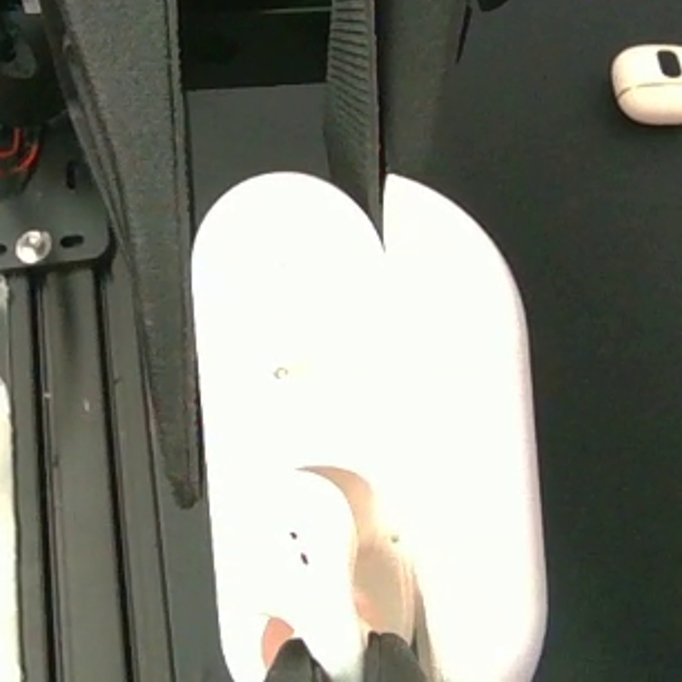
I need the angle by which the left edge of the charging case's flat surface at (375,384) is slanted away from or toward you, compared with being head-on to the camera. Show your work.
Normal (right, down, forward): (-0.11, -0.02, -0.99)
Result: 4 degrees away from me
